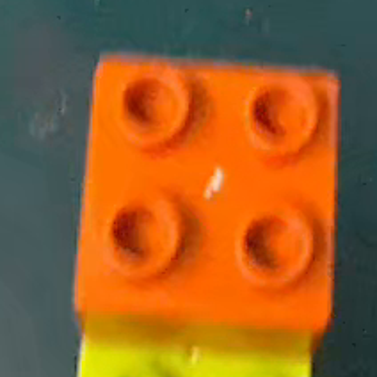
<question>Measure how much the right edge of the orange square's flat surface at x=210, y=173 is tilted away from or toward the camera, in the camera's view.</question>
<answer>Away by 6°.</answer>
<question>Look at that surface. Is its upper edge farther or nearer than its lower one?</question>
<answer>Farther.</answer>
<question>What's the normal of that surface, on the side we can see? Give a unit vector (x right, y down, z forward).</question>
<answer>(0.08, -0.30, -0.95)</answer>
